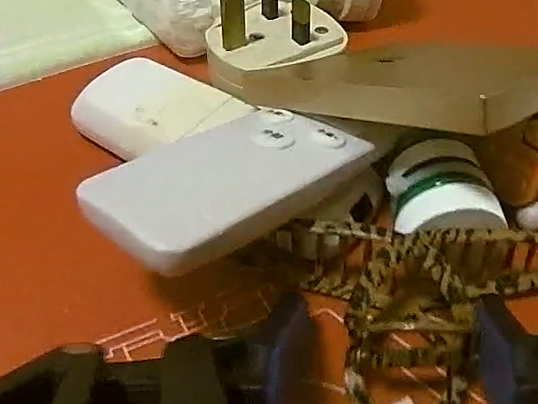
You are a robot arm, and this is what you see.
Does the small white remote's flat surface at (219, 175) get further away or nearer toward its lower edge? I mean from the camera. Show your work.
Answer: Normal (right, down, forward): [0.14, -0.74, -0.65]
Result: Nearer.
